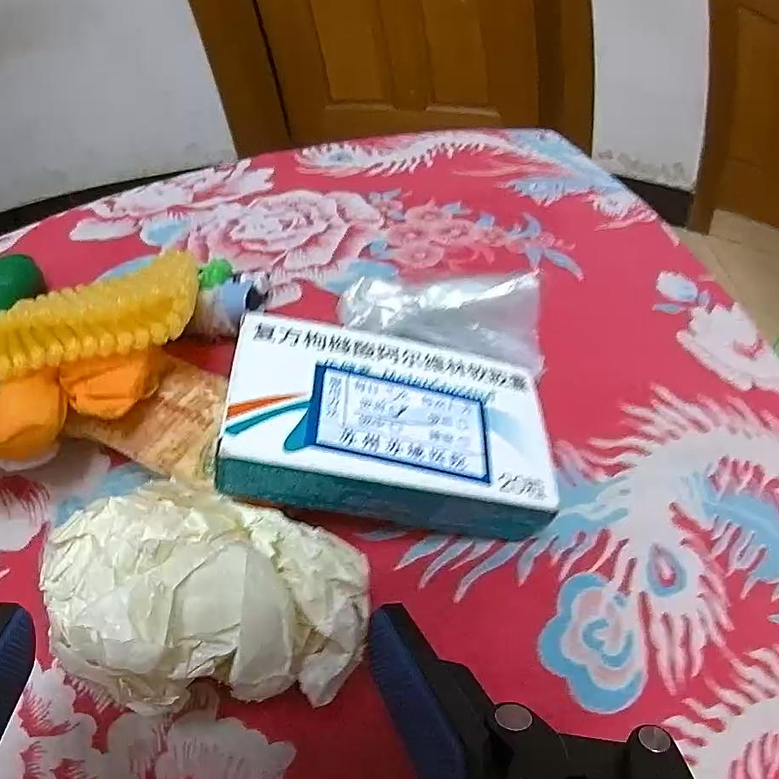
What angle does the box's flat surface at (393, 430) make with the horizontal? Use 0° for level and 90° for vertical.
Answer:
17 degrees
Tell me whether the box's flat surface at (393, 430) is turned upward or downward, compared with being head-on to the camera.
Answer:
Up
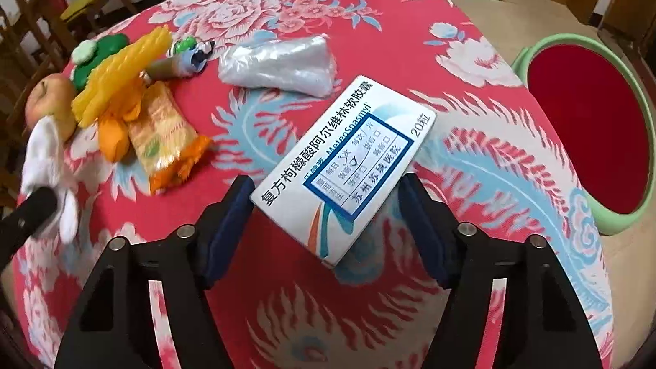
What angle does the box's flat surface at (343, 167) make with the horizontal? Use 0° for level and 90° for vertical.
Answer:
1 degree
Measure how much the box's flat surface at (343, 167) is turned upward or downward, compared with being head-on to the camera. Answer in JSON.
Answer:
{"direction": "up", "degrees": 24}
